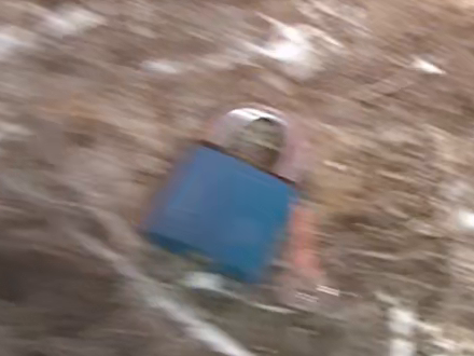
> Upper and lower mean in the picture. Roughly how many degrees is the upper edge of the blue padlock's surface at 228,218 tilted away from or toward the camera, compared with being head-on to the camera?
24° away from the camera
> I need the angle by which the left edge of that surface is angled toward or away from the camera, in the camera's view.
0°
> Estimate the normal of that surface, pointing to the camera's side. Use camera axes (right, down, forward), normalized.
x=0.02, y=-0.45, z=-0.89
